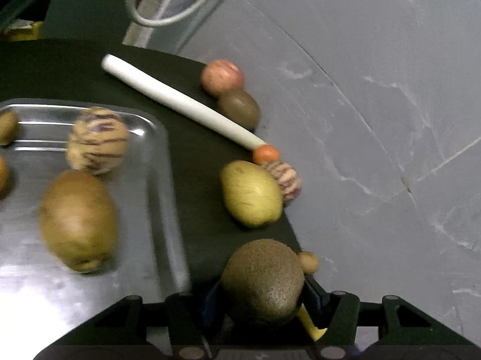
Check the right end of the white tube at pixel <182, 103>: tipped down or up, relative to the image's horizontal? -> down
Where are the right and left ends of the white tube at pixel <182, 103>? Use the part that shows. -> <262, 151> and <100, 62>
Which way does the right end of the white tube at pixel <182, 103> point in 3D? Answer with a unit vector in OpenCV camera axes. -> (0.82, 0.47, 0.32)
